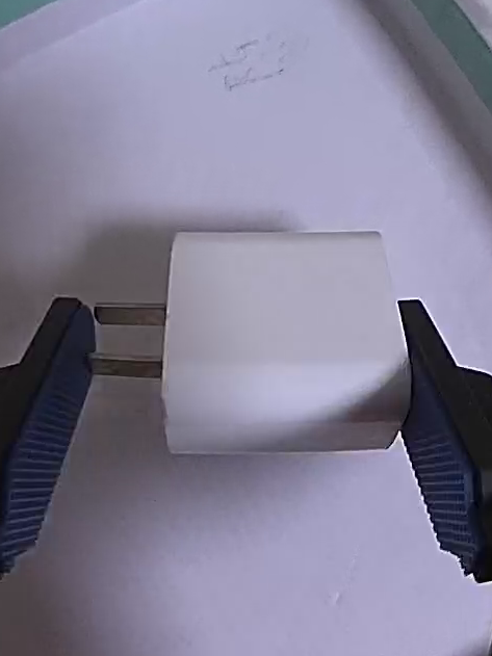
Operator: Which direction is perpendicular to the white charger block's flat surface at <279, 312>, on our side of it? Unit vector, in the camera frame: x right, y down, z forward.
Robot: [0.00, -0.41, -0.91]
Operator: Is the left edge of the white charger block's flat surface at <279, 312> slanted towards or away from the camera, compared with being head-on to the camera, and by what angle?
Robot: Towards by 3 deg
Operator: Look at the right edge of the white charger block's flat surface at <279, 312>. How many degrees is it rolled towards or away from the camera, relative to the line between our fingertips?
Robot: Towards by 1 deg
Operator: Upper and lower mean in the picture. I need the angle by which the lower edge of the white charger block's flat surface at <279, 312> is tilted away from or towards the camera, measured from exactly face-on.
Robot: Towards by 26 deg
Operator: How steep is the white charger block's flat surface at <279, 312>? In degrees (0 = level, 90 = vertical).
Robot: 18 deg
